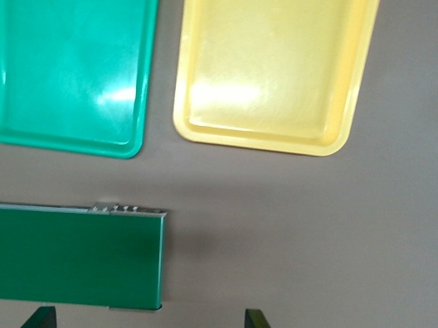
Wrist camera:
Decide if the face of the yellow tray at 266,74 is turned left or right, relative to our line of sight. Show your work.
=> Normal (right, down, forward): (0.10, 0.09, -0.99)
Result: Right.
